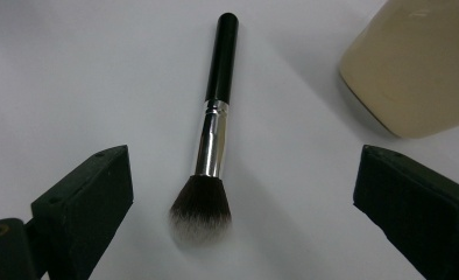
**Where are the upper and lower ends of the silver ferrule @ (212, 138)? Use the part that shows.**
(216, 100) and (208, 176)

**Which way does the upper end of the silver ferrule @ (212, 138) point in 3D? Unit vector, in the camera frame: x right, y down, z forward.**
(0.07, -0.92, 0.38)

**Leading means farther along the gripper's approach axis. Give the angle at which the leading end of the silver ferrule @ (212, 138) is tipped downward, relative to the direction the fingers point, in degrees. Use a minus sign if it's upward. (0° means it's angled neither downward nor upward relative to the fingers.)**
-50

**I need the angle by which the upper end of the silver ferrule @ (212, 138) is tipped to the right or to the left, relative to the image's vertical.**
6° to the right

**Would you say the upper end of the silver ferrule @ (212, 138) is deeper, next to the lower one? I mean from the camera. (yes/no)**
Yes

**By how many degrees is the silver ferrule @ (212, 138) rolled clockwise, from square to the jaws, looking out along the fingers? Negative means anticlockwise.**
6

